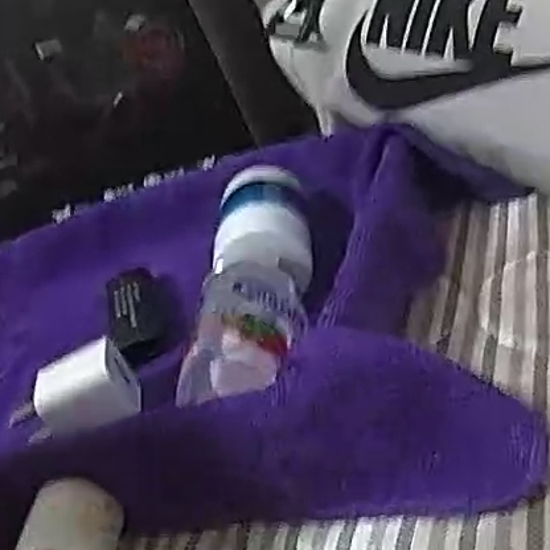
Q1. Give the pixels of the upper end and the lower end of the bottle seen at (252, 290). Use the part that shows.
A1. (277, 167) and (229, 414)

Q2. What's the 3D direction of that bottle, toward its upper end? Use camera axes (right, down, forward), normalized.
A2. [0.06, -0.47, 0.88]

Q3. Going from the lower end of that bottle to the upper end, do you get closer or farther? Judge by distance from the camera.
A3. Farther

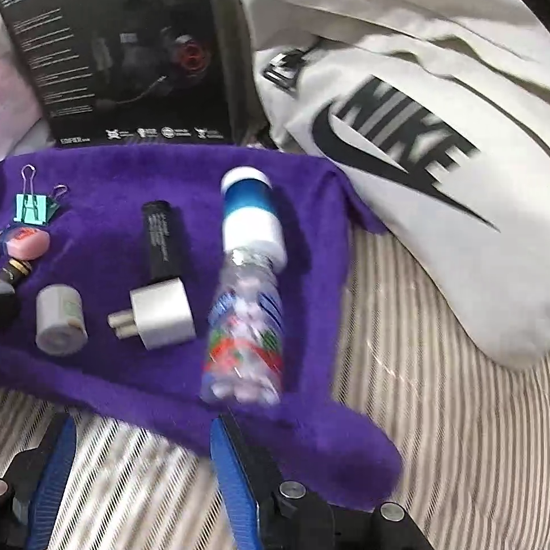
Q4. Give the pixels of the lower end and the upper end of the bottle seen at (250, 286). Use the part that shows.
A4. (241, 405) and (251, 167)

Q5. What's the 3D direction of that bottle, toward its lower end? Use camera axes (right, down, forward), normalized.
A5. [0.01, 0.75, -0.66]

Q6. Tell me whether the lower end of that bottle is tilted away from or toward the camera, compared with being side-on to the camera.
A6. Toward

